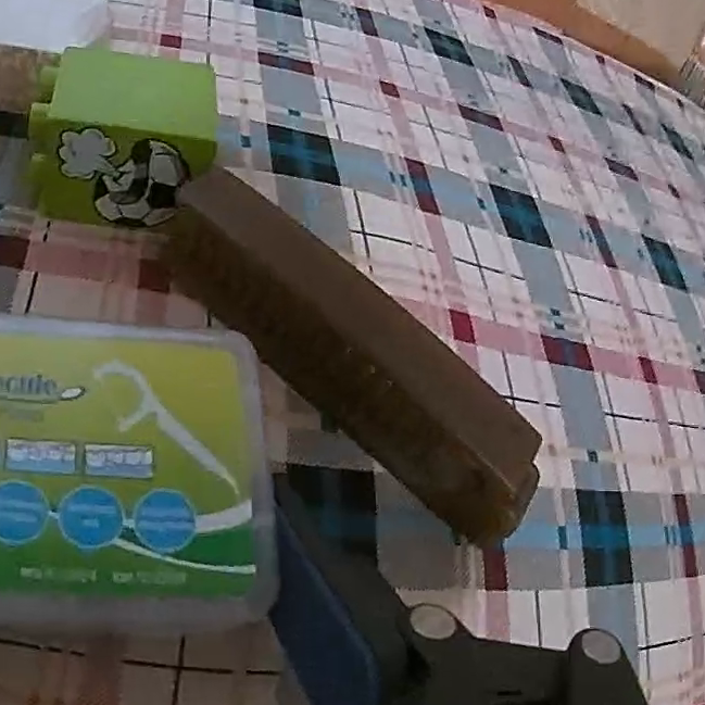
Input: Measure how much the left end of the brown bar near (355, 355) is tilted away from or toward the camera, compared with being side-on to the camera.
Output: 2 deg away
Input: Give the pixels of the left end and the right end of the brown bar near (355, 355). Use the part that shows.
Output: (171, 204) and (524, 516)
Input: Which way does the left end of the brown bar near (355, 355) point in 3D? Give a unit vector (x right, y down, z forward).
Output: x=-0.77, y=-0.64, z=0.03
